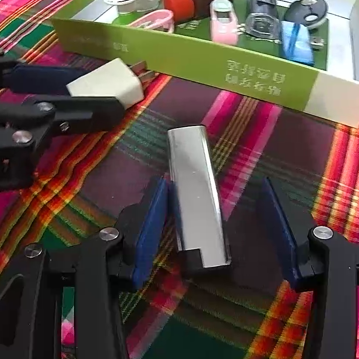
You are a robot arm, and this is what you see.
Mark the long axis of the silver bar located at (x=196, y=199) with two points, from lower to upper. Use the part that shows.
(x=205, y=272) and (x=188, y=126)
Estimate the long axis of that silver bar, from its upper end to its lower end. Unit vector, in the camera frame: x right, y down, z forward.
(0.07, 0.90, -0.43)
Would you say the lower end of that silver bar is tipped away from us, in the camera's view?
nope
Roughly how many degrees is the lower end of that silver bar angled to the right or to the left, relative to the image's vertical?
7 deg right
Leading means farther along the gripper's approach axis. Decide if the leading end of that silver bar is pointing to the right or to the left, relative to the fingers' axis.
left
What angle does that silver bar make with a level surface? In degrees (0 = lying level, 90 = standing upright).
0 deg
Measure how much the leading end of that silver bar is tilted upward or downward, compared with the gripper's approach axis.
37 deg up
